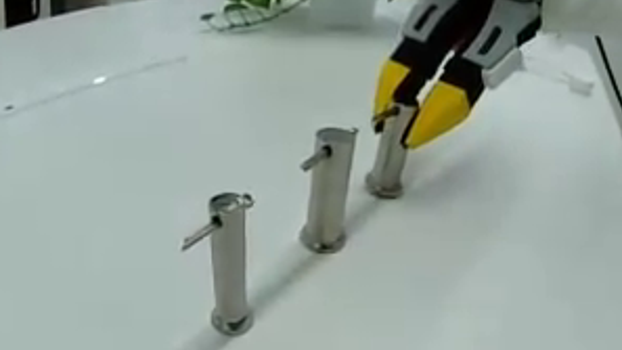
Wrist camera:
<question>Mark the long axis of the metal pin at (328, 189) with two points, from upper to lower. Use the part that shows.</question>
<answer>(335, 126) and (320, 253)</answer>
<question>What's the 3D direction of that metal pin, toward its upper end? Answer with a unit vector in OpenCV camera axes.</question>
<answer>x=0.08, y=-0.86, z=-0.51</answer>
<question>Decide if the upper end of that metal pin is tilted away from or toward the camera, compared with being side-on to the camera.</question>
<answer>Toward</answer>
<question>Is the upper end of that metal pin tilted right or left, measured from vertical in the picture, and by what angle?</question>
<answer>7° right</answer>
